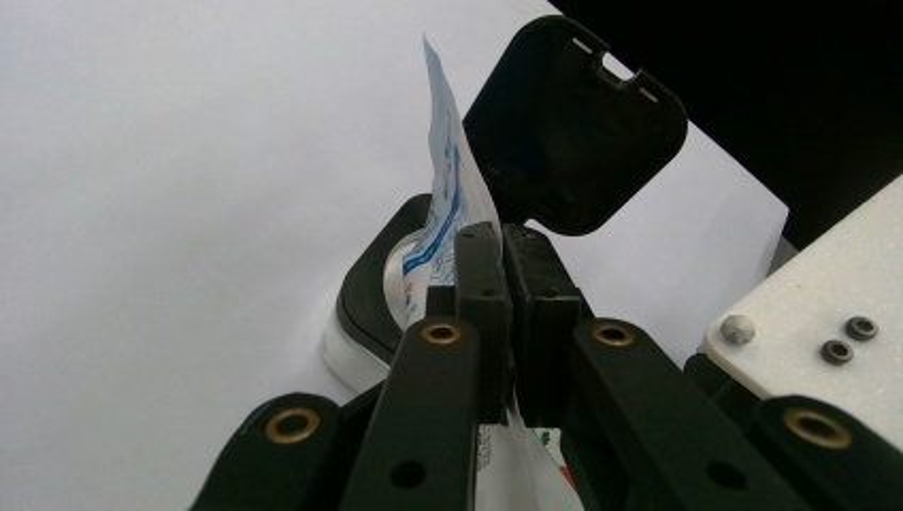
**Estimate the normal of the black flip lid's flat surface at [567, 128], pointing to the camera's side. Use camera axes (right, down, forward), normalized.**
(-0.39, 0.55, -0.74)

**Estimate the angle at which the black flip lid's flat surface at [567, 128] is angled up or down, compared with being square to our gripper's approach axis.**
19 deg down.

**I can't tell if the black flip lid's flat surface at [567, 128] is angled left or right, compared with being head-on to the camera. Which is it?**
Left.

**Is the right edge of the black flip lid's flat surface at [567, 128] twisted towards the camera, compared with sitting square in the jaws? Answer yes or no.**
Yes.

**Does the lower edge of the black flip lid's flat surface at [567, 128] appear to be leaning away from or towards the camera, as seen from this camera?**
Away.

